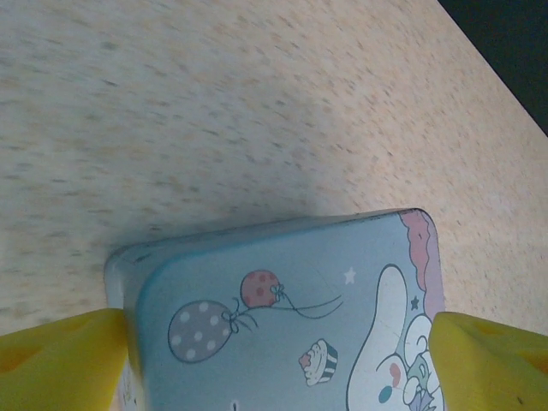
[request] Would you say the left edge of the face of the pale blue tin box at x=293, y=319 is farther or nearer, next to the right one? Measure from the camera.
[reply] nearer
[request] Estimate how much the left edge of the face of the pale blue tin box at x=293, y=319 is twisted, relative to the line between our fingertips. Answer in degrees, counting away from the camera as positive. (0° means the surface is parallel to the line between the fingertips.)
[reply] -34
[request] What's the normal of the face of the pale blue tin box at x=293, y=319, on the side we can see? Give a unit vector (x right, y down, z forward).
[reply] (0.54, -0.07, -0.84)
